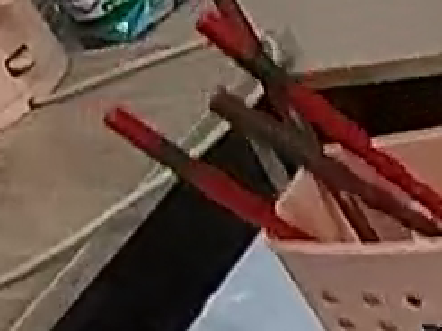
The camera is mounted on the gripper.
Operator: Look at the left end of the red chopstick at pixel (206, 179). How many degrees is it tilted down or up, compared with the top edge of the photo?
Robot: up by 34 degrees
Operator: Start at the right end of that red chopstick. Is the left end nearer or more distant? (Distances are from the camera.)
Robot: nearer
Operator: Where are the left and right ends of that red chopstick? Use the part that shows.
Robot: (107, 111) and (306, 244)
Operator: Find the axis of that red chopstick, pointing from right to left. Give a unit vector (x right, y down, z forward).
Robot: (-0.75, -0.49, -0.44)
